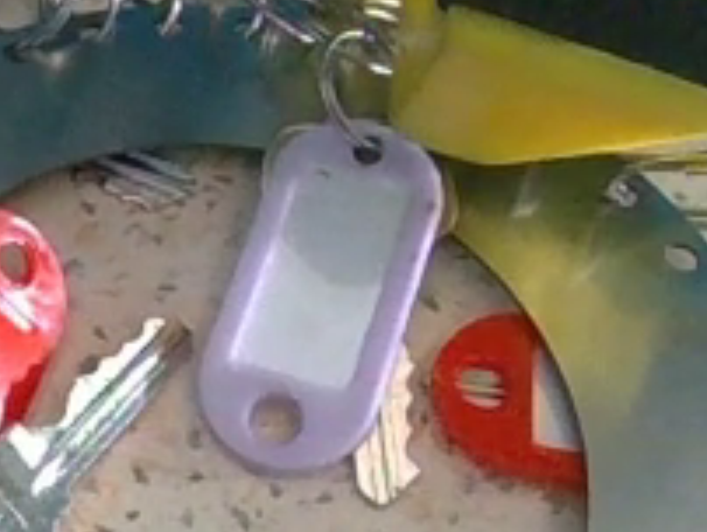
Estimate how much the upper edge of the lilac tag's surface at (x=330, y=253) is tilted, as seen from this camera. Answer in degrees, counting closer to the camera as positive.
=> -29
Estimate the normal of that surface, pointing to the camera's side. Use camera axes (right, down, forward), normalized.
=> (0.04, -0.48, -0.88)
